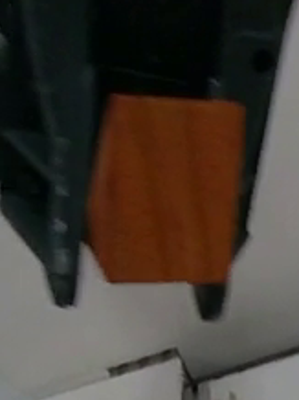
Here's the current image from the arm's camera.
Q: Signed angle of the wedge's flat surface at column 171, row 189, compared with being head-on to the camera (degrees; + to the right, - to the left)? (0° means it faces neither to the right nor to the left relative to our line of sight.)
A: 0
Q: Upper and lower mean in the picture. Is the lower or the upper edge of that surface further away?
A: The lower edge.
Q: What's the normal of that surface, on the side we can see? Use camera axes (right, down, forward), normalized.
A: x=-0.03, y=0.28, z=-0.96
